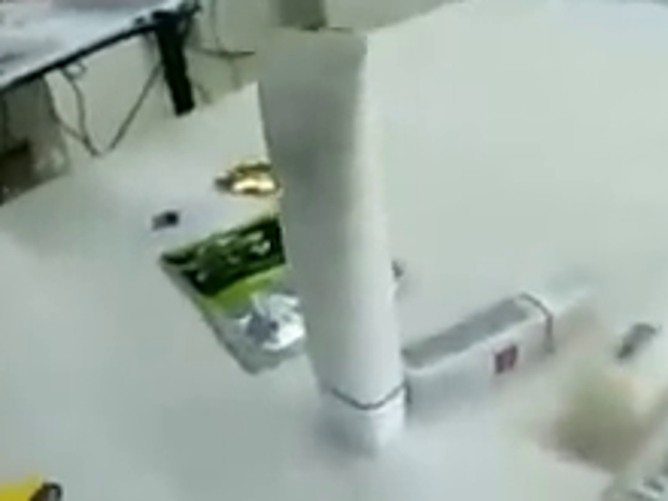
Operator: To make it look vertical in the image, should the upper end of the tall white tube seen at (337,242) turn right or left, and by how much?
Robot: turn it right by 10 degrees
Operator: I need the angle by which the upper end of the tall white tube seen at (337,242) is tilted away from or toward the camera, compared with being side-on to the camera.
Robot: toward the camera by 34 degrees
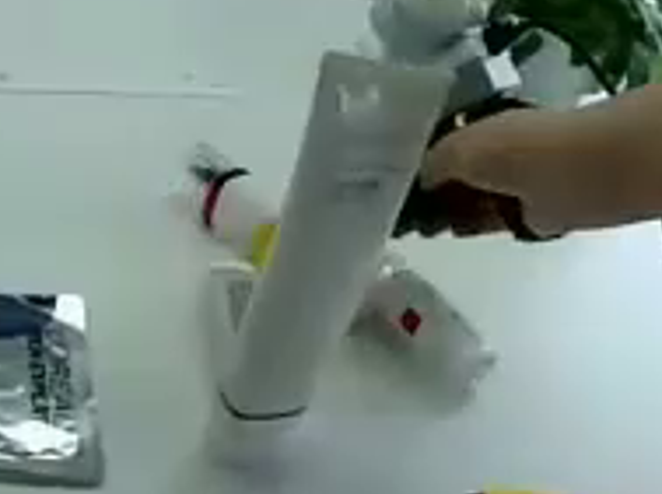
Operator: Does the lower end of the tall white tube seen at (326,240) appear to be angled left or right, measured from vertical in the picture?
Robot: left
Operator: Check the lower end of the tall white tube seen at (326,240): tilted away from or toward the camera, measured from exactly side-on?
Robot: away from the camera
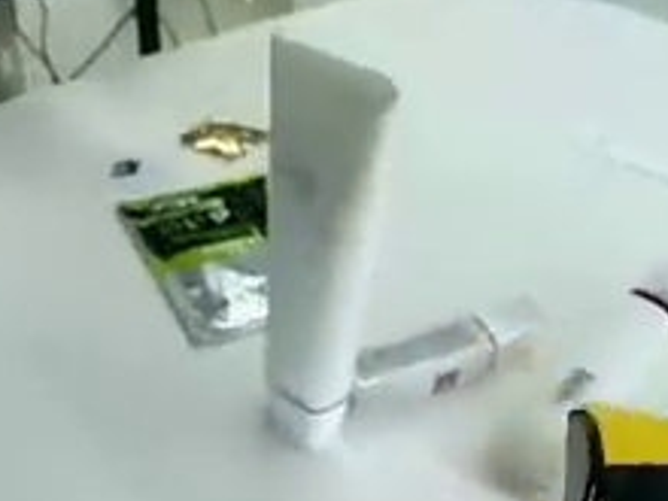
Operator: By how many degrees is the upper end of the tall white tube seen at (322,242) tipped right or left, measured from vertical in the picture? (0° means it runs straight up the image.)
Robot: right by 4 degrees
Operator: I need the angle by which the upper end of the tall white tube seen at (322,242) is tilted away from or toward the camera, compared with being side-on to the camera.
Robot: toward the camera by 38 degrees
